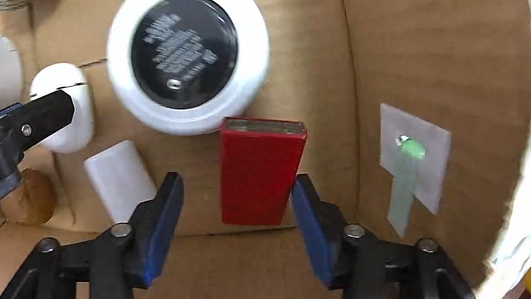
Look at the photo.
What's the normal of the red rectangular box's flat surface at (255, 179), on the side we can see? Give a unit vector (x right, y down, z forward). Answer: (0.03, 0.62, -0.79)
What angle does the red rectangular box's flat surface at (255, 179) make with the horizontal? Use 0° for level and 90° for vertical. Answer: 18°.
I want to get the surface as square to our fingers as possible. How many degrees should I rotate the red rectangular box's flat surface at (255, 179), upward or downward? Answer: Turn it 15° up.
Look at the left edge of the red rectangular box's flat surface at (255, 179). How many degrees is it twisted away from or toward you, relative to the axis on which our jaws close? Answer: 4° away.
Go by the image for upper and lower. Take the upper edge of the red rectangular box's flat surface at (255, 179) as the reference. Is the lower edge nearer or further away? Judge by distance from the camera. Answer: Further away.
